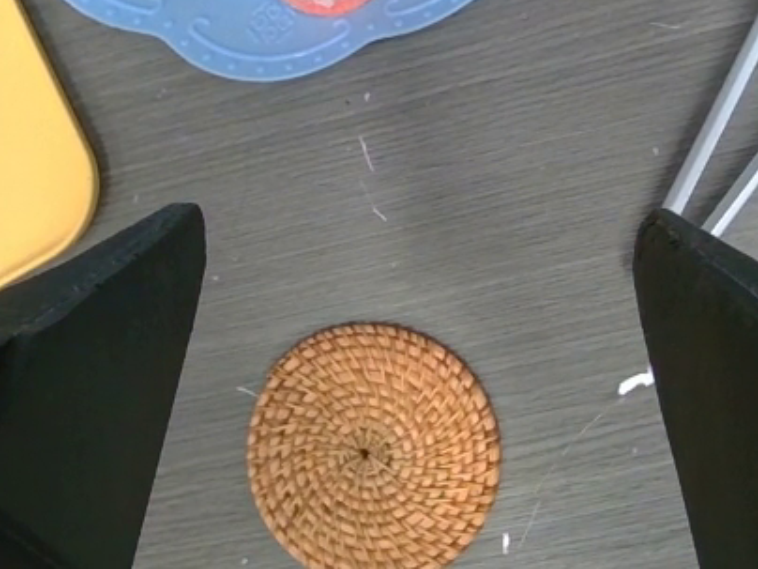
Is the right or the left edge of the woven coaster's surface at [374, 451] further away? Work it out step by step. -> Normal (right, down, forward): (-0.17, 0.10, -0.98)
Result: left
